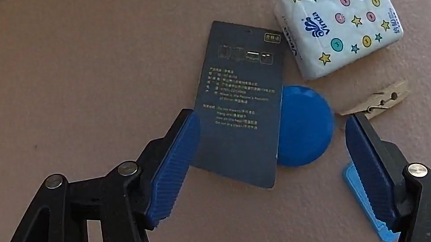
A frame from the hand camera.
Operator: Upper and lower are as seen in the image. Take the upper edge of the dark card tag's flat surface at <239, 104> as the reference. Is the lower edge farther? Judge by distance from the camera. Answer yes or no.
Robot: no
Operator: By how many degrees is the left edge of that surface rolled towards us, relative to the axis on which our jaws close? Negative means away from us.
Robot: 6
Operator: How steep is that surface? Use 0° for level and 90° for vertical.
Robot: 15°
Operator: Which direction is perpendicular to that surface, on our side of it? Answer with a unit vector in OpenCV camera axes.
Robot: [-0.07, -0.22, -0.97]
